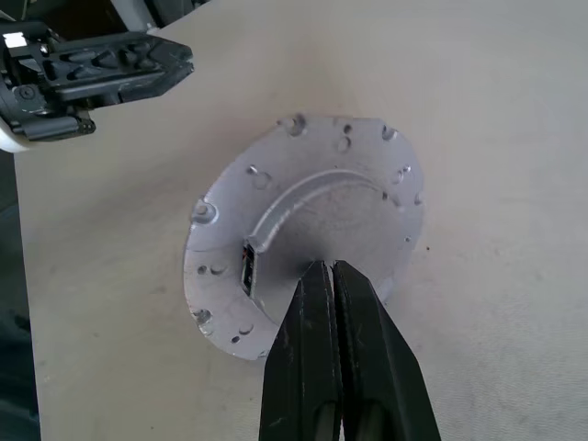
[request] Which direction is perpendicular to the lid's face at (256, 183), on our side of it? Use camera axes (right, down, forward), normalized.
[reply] (0.43, 0.35, -0.83)
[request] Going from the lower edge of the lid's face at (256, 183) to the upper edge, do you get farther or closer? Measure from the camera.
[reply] Closer
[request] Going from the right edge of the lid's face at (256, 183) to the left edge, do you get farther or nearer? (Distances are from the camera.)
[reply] Nearer
